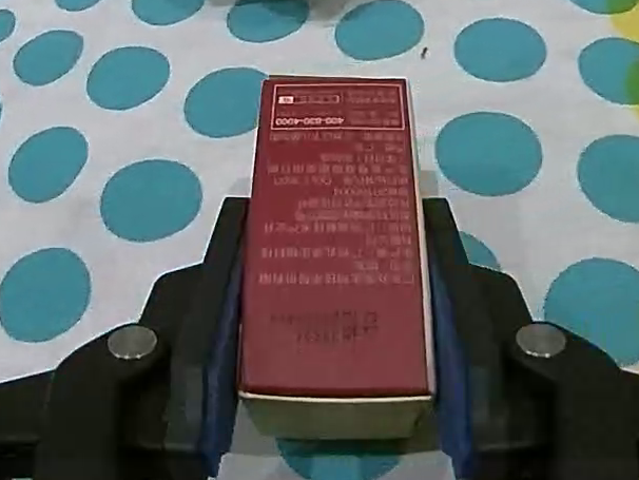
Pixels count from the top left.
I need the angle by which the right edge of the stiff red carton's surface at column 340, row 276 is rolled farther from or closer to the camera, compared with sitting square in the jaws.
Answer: closer to the camera by 4 deg
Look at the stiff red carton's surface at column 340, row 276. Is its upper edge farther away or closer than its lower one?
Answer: farther away
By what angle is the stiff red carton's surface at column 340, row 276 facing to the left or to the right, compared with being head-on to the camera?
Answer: to the left by 4 deg
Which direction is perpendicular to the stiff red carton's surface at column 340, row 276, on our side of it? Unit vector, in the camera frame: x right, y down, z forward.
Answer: (-0.08, -0.48, -0.87)
